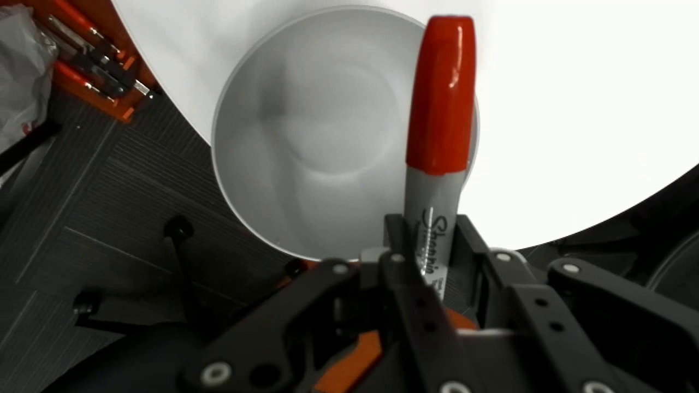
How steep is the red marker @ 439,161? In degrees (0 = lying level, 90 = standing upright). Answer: 10°
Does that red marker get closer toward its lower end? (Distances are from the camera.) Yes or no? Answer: no
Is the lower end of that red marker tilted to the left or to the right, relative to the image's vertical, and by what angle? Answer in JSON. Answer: {"direction": "left", "degrees": 5}
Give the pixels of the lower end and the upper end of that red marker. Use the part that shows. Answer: 426,295 and 453,16
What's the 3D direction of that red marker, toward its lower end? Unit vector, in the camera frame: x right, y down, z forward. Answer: [-0.01, 0.94, 0.34]
